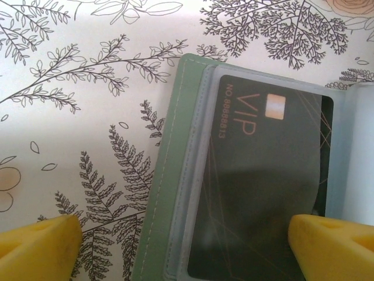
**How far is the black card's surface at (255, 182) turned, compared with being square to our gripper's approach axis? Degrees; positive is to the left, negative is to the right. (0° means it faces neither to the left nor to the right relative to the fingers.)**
-4

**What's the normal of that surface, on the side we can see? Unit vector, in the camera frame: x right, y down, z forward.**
x=0.03, y=-0.19, z=-0.98

